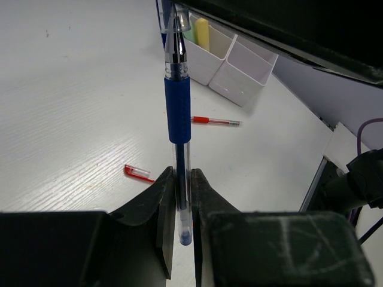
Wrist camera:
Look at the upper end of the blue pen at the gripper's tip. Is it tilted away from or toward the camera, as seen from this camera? Toward
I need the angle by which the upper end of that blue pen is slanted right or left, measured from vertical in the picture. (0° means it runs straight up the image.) Left by 3°
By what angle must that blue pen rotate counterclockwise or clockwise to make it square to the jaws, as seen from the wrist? 0°
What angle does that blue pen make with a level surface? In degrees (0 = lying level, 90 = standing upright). 57°
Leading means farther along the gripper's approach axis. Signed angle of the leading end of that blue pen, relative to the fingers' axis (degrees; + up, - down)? 74
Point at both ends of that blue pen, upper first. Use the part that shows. x=173, y=5 and x=186, y=244
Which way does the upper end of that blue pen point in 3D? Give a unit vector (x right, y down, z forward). (-0.02, -0.83, -0.56)
